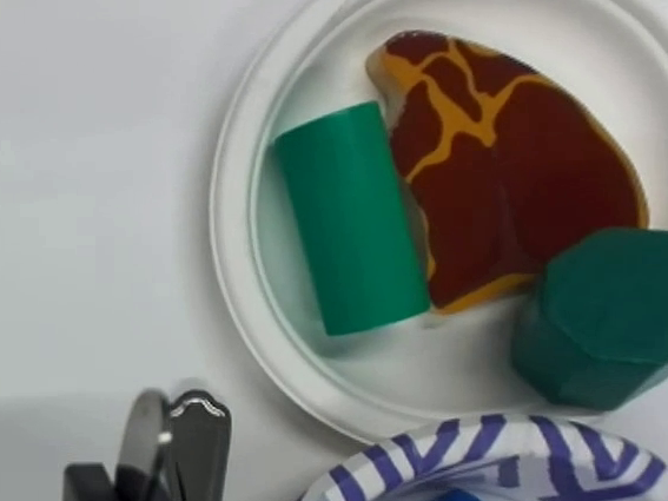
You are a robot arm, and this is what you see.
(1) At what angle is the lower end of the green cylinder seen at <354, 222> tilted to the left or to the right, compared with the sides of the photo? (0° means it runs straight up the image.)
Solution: 12° to the right
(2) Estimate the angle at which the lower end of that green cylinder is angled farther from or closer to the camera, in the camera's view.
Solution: 2° closer to the camera
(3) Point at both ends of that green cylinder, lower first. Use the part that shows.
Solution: <377, 328> and <330, 113>
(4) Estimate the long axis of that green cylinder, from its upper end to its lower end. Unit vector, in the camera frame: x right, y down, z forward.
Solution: x=0.24, y=0.97, z=-0.01
